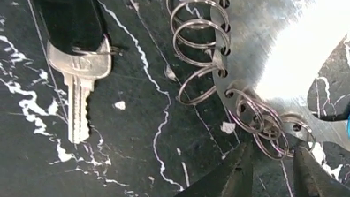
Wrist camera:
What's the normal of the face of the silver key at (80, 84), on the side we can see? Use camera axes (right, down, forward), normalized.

x=-0.16, y=0.39, z=-0.91

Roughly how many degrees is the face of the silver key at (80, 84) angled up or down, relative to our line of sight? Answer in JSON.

{"direction": "down", "degrees": 23}

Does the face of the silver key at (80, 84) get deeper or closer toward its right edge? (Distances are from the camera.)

closer

